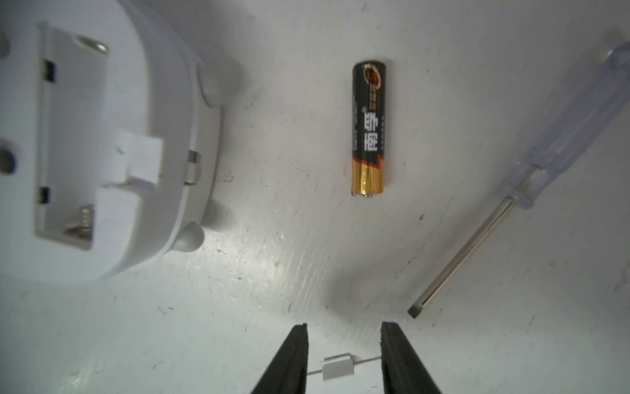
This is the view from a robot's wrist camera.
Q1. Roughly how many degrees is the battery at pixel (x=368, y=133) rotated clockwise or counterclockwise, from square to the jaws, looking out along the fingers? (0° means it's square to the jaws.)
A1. 2° counterclockwise

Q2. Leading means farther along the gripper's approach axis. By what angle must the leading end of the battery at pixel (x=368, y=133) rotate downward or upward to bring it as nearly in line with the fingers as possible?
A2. Turn it 72° downward

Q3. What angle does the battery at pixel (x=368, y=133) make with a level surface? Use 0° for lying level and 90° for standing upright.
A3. 2°

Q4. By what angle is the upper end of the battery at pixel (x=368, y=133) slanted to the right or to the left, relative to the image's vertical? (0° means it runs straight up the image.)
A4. 0°

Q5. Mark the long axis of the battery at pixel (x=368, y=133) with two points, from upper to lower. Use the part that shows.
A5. (x=369, y=60) and (x=368, y=196)

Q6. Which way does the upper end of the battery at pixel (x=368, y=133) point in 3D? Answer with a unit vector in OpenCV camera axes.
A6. (-0.03, -0.99, -0.10)

